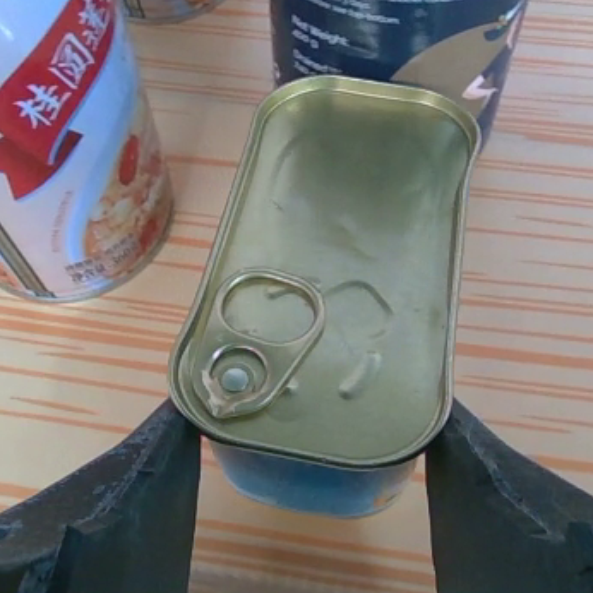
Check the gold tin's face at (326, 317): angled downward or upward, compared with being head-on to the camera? up
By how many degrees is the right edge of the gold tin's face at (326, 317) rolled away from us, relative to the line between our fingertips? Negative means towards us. 0
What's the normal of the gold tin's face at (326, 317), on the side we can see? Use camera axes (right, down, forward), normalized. [-0.02, -0.51, -0.86]
